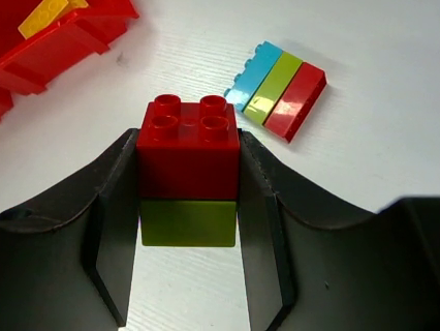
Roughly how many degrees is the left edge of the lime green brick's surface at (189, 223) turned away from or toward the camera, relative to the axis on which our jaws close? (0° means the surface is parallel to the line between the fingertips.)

Away from the camera by 2 degrees

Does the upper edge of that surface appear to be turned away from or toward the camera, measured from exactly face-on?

Toward the camera

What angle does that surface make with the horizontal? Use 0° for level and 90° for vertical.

47 degrees

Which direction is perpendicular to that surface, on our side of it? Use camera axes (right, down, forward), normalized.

(0.02, 0.60, -0.80)

